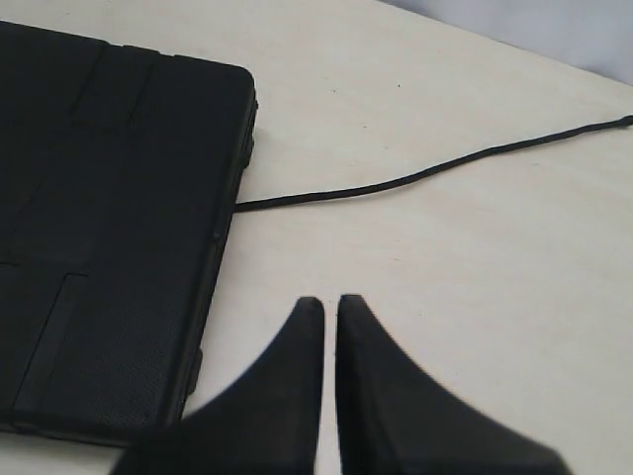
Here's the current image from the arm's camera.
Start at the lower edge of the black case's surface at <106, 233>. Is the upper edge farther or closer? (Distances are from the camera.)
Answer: farther
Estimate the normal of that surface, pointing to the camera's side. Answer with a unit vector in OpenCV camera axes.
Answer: [0.14, -0.51, -0.85]
